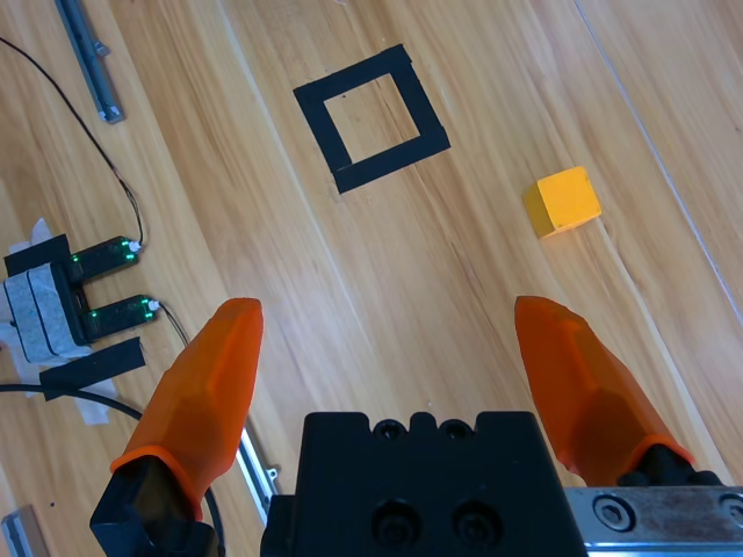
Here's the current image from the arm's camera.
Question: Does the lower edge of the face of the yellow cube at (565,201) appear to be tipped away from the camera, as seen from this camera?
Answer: No.

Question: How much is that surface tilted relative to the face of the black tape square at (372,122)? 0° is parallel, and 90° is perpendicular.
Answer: 1 deg.

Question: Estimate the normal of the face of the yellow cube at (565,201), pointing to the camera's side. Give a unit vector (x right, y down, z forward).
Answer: [-0.04, -0.09, -0.99]

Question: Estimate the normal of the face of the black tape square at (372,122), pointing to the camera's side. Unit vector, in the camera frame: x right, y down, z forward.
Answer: [-0.02, -0.10, -0.99]

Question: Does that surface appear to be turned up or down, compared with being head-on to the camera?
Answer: Up.

